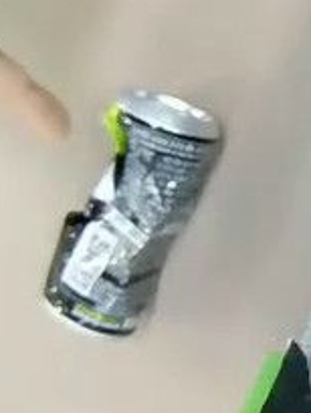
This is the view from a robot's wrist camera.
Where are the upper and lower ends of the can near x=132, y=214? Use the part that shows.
x=181, y=100 and x=88, y=330
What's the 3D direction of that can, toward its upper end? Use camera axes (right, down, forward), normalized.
(0.38, -0.88, -0.28)
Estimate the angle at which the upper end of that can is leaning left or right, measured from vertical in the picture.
right by 22 degrees
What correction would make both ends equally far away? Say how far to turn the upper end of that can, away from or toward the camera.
turn it away from the camera by 18 degrees
